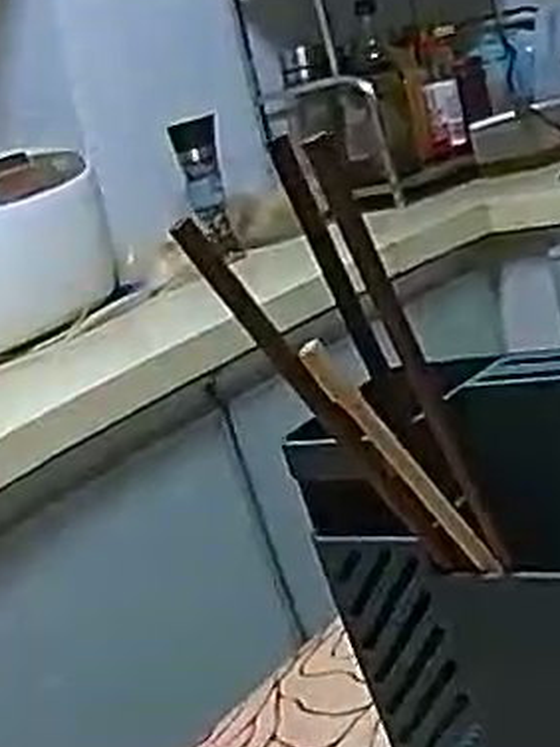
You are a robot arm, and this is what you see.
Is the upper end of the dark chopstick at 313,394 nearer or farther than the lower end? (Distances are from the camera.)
nearer
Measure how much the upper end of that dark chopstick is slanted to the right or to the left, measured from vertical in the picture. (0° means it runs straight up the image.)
39° left
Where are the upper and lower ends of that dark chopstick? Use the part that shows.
178,220 and 455,565
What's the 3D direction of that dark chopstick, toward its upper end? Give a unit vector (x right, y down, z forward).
(-0.60, -0.72, -0.34)
